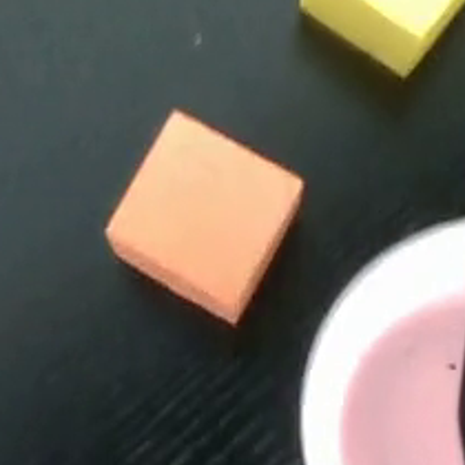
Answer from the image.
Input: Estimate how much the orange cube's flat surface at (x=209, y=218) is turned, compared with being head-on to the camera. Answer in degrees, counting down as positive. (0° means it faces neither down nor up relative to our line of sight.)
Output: -9
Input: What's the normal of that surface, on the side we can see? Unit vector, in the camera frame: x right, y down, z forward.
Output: x=-0.02, y=-0.15, z=-0.99
